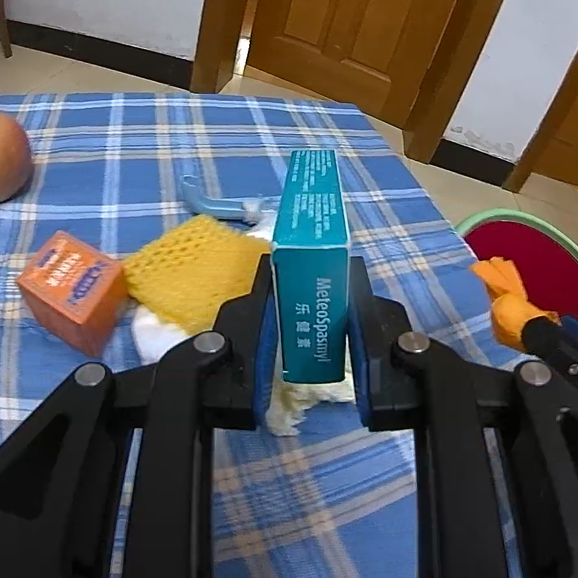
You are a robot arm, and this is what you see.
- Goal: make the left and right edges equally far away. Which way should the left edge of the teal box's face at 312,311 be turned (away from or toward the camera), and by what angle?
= turn it 1° toward the camera
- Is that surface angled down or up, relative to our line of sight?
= down
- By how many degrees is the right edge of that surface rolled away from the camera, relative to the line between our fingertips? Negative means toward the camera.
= -1
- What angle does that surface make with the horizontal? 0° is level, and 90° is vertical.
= 70°
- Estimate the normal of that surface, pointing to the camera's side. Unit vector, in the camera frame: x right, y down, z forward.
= [-0.07, 0.54, -0.84]
